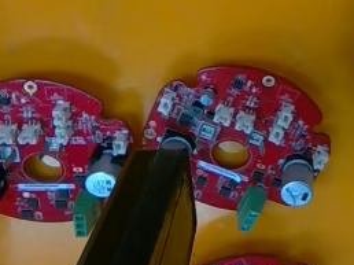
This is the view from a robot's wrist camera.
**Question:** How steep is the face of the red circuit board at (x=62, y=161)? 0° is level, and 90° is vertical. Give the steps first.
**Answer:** Normal (right, down, forward): (-0.14, 0.67, -0.72)
Up: (-0.15, 0.55, -0.82)
Result: 9 deg

